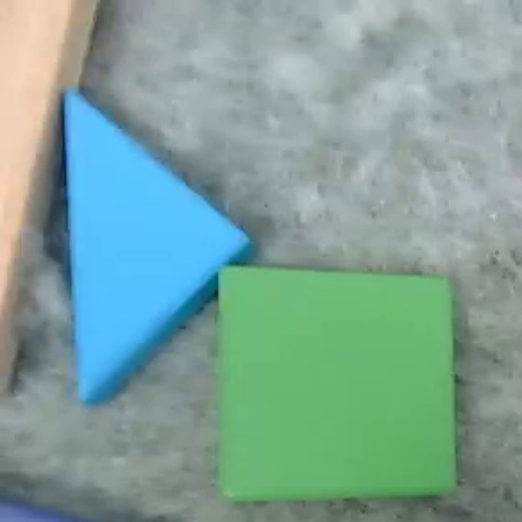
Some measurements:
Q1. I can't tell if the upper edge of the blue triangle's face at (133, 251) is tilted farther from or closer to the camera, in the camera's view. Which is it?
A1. farther

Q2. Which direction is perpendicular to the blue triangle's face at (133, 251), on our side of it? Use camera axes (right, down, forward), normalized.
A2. x=-0.07, y=-0.29, z=-0.95

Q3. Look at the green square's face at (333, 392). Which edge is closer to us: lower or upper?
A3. lower

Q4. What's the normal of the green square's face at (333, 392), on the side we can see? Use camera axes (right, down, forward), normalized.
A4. x=-0.08, y=-0.31, z=-0.95

